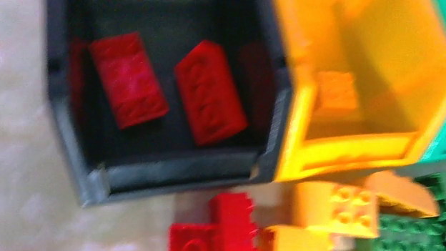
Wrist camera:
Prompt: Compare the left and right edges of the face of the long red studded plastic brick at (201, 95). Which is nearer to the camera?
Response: right

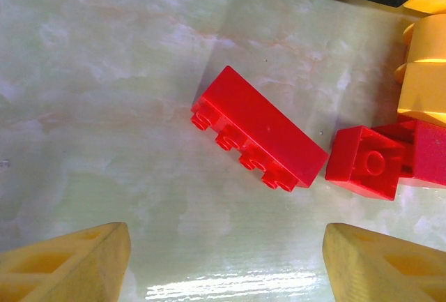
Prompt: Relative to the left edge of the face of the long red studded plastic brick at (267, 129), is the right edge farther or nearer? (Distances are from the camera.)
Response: farther

